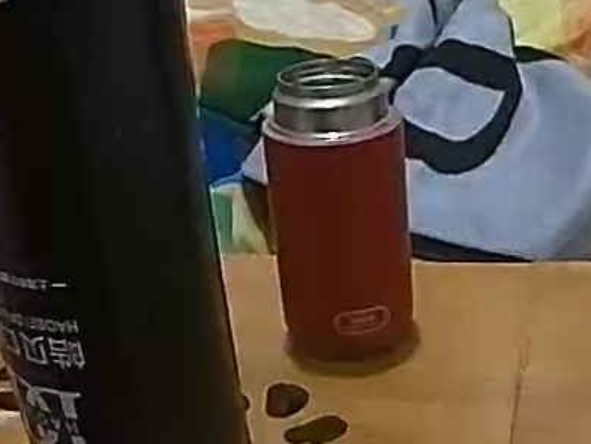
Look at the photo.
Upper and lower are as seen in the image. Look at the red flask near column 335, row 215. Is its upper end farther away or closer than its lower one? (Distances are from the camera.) Closer
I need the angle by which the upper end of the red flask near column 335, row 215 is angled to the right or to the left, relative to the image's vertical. 5° left
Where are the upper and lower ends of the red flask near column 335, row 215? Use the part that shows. column 323, row 59 and column 348, row 371
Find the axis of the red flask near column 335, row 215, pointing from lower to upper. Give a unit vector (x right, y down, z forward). (-0.08, -0.93, -0.36)
